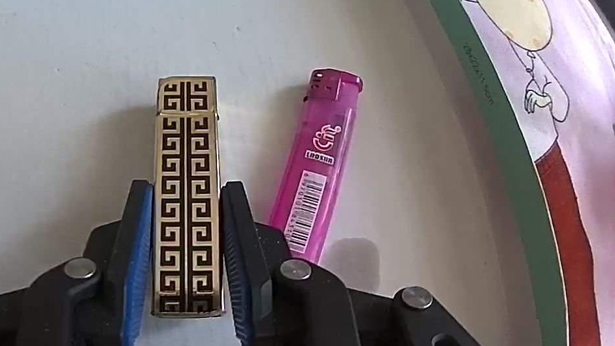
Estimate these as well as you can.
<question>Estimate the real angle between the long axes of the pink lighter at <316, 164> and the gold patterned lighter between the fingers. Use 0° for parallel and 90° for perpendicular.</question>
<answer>22 degrees</answer>
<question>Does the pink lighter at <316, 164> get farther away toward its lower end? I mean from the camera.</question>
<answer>No</answer>
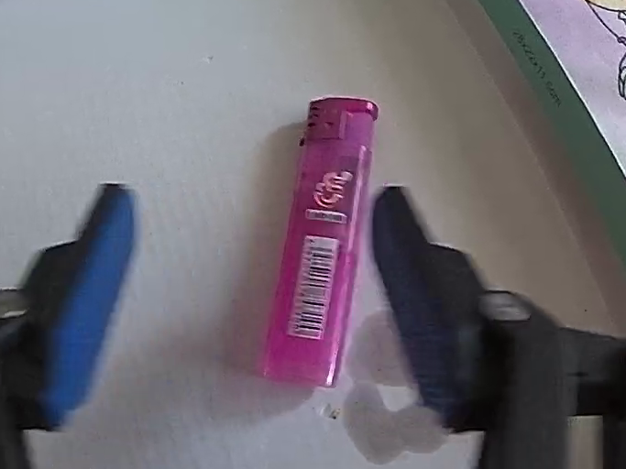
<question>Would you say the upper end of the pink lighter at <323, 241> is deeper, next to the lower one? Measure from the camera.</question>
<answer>Yes</answer>
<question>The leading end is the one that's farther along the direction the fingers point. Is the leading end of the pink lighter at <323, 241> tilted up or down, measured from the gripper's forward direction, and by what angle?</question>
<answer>43 degrees up</answer>
